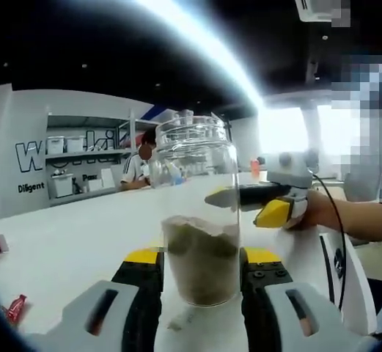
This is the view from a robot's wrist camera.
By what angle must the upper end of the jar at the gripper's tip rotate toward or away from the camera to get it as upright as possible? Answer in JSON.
{"turn": "toward", "degrees": 2}
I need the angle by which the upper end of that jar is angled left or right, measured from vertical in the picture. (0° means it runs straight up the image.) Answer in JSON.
{"direction": "left", "degrees": 7}
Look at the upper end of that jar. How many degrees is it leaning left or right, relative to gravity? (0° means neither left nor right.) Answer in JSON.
{"direction": "none", "degrees": 0}
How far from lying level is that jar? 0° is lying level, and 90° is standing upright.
88 deg
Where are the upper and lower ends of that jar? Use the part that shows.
189,116 and 212,305
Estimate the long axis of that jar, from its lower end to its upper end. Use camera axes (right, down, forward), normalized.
x=-0.11, y=-0.99, z=-0.03
